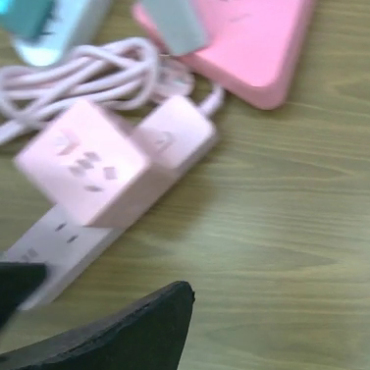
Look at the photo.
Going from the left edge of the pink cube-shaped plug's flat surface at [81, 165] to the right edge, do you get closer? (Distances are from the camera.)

yes

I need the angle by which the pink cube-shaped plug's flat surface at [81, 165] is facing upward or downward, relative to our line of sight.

upward by 10°

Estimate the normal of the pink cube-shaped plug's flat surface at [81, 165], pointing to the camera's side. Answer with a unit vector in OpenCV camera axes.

[-0.27, -0.13, -0.96]

